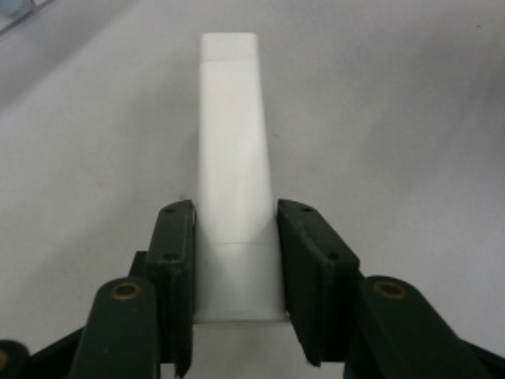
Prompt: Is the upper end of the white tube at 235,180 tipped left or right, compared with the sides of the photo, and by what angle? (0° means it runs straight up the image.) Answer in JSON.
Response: {"direction": "left", "degrees": 2}

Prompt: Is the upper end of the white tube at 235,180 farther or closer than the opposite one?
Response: farther

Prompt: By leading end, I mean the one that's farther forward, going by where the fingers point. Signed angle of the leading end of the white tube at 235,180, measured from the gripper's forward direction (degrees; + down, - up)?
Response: -51

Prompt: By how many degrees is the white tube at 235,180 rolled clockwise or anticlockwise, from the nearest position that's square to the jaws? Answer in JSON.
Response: {"direction": "none", "degrees": 0}

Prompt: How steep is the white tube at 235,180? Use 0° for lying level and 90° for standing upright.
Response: 1 degree

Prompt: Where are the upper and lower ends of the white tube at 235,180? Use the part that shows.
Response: 231,32 and 238,321

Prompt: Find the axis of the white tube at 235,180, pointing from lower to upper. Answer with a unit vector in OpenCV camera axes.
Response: [-0.04, -0.92, 0.40]

